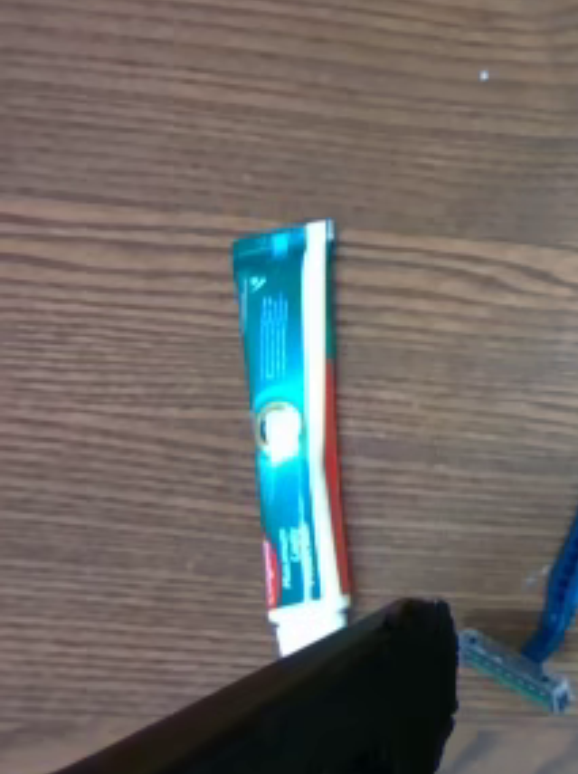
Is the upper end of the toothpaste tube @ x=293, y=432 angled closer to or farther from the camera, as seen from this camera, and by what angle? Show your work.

Ends: upper x=275, y=220; lower x=313, y=647
Axis, lower to upper (right, down, forward): [-0.08, -0.97, 0.25]
Result: Farther by 12°.

